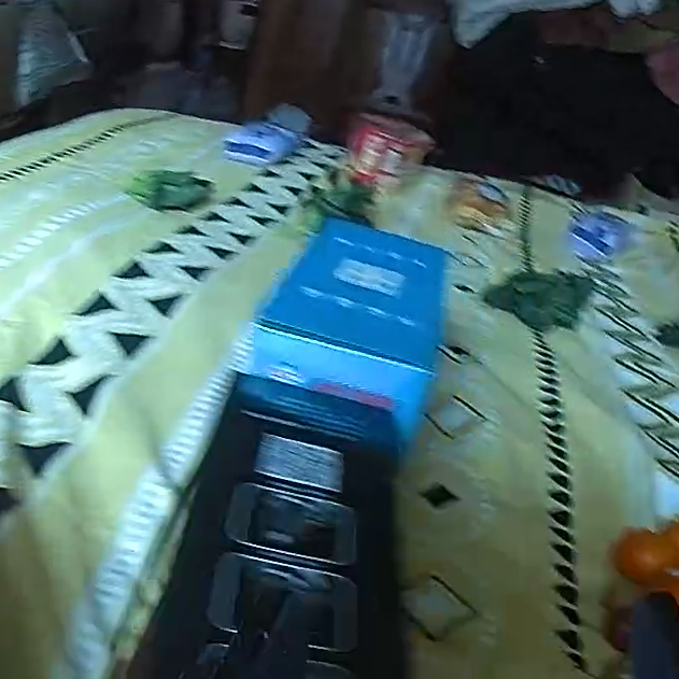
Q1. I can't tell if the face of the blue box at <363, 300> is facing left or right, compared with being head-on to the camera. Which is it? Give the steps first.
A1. Normal (right, down, forward): (0.21, -0.86, -0.46)
Result: Right.

